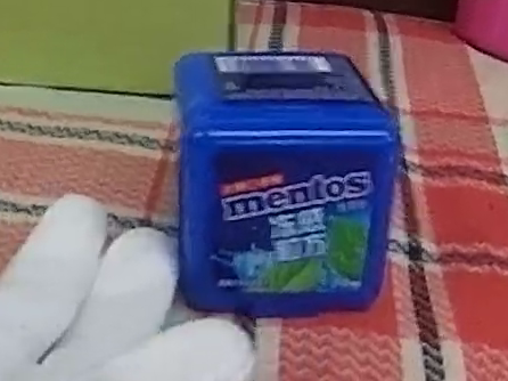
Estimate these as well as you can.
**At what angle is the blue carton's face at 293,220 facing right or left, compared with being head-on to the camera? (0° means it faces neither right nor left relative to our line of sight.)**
Right by 10 degrees

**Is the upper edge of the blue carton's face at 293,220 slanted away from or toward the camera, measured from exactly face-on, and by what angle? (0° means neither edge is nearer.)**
Toward the camera by 29 degrees

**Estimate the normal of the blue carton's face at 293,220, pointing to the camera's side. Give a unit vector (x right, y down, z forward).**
x=0.12, y=0.45, z=-0.88

